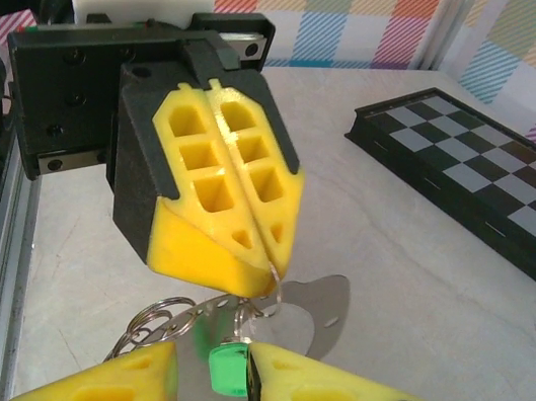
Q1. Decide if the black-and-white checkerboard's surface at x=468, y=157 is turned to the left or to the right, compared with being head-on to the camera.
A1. right

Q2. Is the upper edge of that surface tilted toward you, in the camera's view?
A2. nope

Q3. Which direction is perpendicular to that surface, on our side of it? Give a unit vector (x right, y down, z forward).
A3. x=0.21, y=-0.72, z=-0.66

